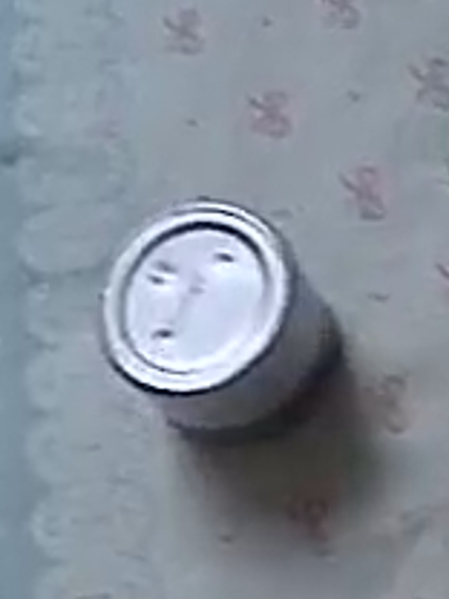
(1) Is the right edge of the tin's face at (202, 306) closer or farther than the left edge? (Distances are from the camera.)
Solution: Closer
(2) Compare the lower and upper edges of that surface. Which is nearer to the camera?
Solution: The lower edge
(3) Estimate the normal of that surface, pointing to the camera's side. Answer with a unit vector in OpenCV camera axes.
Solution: (-0.36, -0.37, -0.86)
